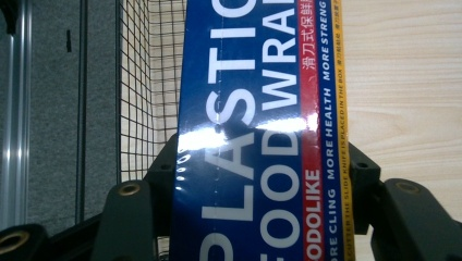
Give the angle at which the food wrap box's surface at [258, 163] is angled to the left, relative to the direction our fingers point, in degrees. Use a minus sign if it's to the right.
6
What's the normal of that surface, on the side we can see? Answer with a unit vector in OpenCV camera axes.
[-0.09, -0.21, -0.97]
